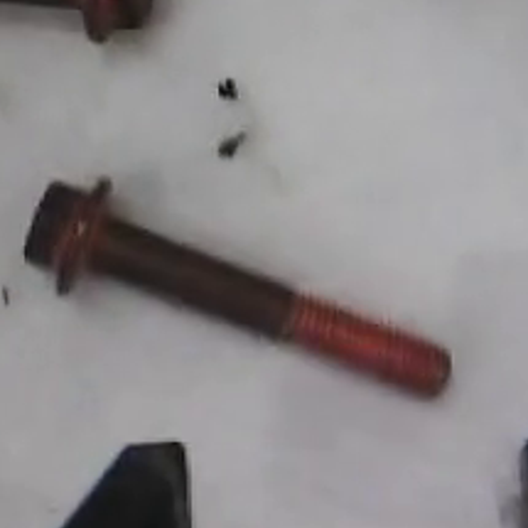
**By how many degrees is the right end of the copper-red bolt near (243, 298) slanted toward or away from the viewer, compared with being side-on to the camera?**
away from the viewer by 1°

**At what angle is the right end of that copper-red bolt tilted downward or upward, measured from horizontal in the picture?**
downward by 21°

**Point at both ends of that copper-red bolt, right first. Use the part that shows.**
(449, 377) and (34, 218)

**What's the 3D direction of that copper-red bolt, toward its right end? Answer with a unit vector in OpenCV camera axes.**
(0.93, 0.36, 0.02)

